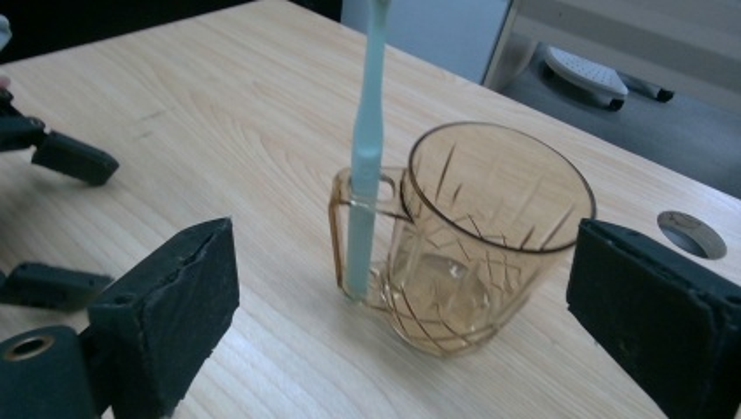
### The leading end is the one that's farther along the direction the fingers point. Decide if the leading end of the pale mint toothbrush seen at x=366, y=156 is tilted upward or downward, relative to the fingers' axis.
downward

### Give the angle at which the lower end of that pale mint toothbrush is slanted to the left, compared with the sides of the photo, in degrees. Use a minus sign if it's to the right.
4

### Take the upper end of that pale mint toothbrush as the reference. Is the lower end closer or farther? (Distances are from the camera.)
farther

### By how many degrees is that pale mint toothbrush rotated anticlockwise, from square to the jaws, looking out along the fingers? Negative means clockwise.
-4

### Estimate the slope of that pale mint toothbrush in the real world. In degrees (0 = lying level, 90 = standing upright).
80°

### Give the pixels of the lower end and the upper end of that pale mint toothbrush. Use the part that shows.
x=355, y=298 and x=378, y=0

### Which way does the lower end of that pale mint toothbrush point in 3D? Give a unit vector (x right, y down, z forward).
[-0.07, 0.80, 0.59]

